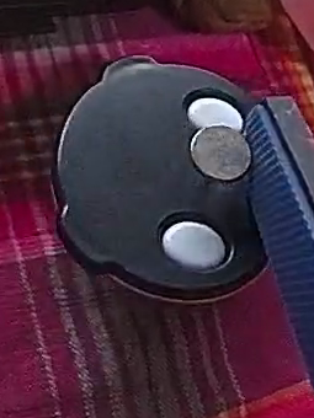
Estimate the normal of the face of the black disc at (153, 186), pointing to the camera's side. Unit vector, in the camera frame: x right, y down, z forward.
(0.22, -0.38, -0.90)
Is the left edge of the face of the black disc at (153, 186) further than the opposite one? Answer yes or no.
No
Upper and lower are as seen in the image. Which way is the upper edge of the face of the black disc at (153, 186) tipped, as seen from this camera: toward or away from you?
Away
